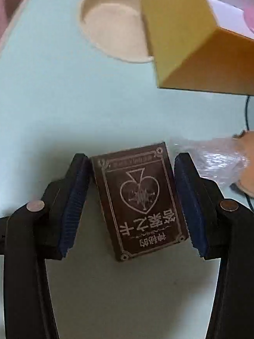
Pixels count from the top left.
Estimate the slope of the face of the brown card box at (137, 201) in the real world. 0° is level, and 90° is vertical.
7°.
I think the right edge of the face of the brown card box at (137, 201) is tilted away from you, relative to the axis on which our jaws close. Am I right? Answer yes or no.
Yes.
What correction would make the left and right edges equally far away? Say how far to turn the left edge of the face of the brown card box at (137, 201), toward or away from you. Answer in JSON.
{"turn": "away", "degrees": 17}
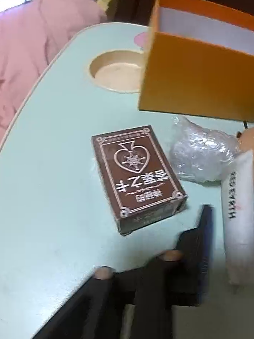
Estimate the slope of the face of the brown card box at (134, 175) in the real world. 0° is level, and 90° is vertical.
1°.
